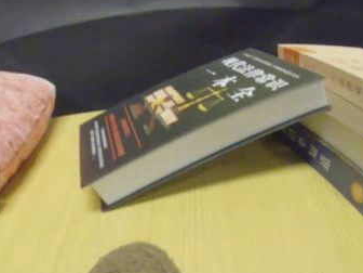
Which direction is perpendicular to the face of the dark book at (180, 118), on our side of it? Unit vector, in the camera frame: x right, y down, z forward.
x=-0.40, y=-0.77, z=-0.50

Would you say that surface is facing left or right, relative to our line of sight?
Left

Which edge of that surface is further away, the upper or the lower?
Upper

